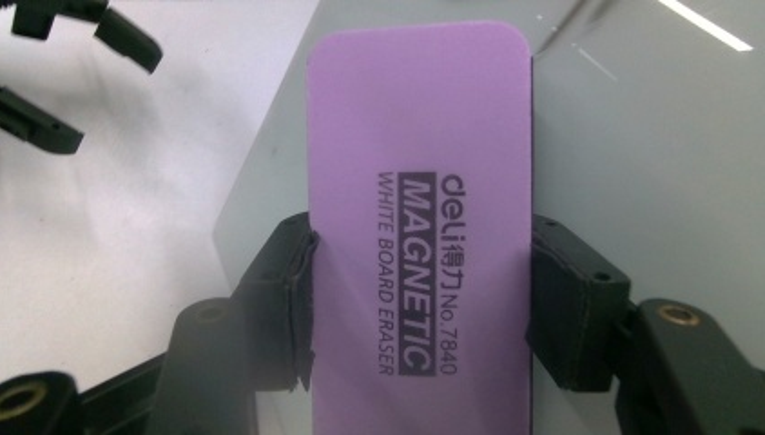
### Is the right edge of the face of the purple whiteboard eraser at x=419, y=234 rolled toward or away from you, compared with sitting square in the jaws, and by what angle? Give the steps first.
Normal (right, down, forward): x=-0.15, y=0.02, z=-0.99
Line between the fingertips: x=1.00, y=0.01, z=0.01
Result: Toward me by 9 degrees

